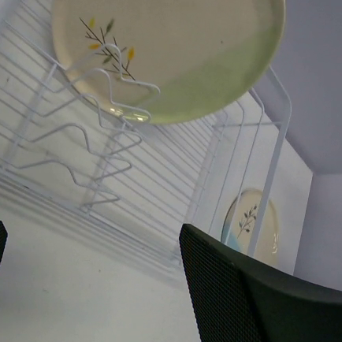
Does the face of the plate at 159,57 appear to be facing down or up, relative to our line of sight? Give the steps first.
Normal (right, down, forward): (-0.01, 0.80, -0.61)
Result: down
